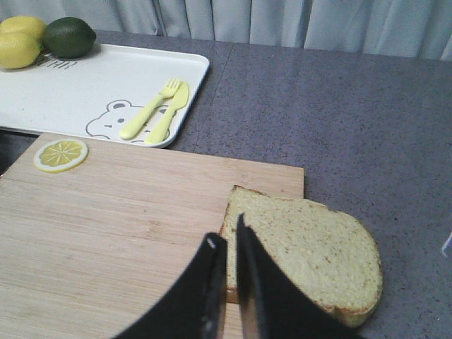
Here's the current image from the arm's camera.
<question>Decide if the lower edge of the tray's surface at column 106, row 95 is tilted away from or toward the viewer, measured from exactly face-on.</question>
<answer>toward</answer>
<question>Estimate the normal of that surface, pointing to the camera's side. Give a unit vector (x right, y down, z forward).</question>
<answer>(0.02, -0.73, -0.68)</answer>
